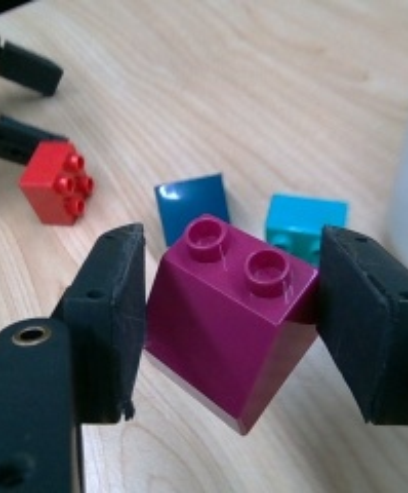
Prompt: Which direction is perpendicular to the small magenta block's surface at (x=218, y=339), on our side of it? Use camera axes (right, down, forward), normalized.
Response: [-0.52, 0.22, -0.83]

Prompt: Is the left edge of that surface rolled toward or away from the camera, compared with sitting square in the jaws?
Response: Away

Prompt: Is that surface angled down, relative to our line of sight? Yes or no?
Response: Yes

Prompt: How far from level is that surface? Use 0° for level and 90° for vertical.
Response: 54 deg

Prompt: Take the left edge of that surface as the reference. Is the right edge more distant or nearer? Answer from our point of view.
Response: Nearer

